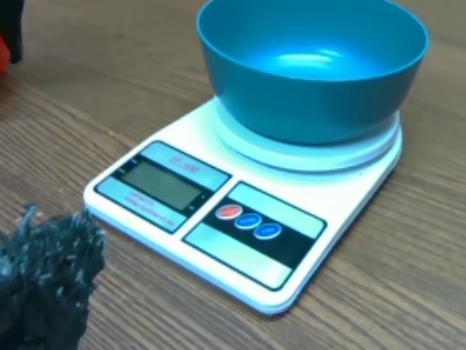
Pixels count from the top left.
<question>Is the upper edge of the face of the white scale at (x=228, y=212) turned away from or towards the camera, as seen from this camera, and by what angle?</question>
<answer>42 deg away from the camera</answer>
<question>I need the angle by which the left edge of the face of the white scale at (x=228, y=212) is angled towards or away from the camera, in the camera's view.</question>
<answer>5 deg away from the camera</answer>
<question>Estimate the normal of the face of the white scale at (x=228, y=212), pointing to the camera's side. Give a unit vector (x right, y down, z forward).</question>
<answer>[-0.06, -0.71, -0.70]</answer>
